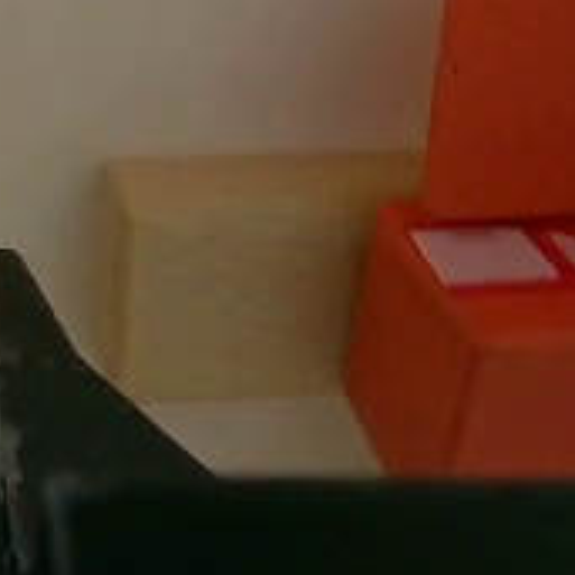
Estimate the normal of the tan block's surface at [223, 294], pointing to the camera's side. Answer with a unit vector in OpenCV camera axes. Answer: [0.28, 0.49, -0.83]
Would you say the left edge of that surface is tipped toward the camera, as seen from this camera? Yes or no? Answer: yes
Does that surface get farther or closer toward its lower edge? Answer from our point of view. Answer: farther
